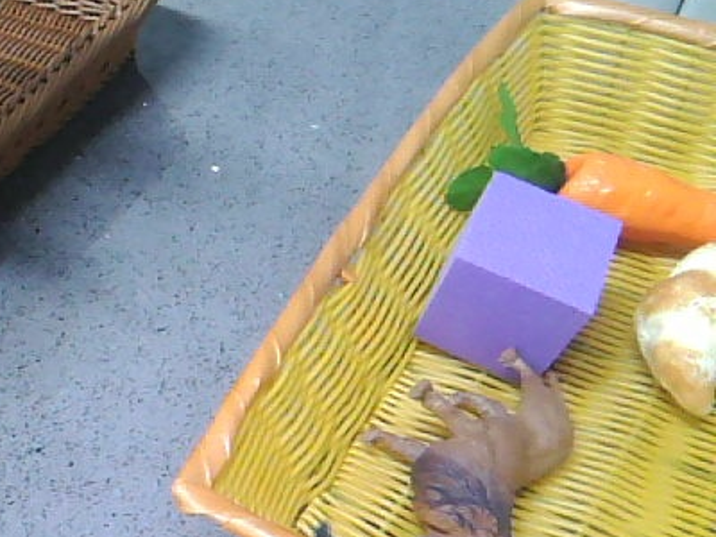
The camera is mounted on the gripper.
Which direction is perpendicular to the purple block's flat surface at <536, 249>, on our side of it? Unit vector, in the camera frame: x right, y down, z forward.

[0.27, -0.62, -0.74]

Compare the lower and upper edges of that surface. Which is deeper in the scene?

The upper edge.

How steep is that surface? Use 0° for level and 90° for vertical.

10°.

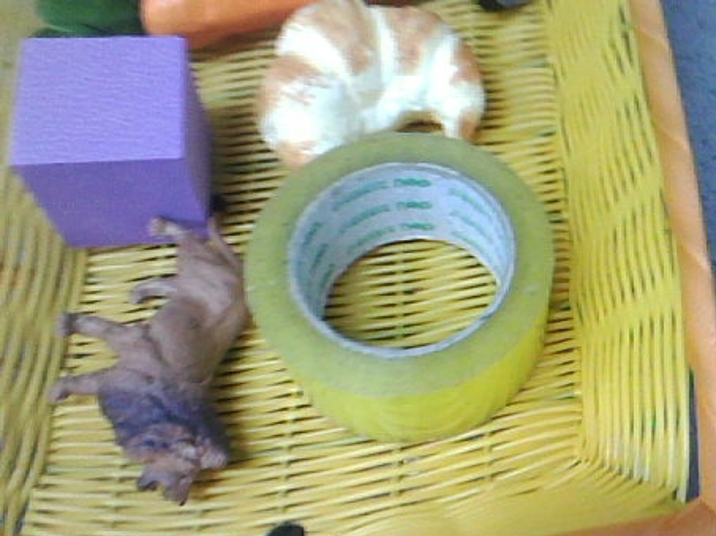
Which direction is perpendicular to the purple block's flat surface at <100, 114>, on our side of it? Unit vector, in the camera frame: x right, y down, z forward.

[-0.02, -0.49, -0.87]

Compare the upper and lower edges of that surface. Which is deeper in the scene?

The upper edge.

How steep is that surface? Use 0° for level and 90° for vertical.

8°.

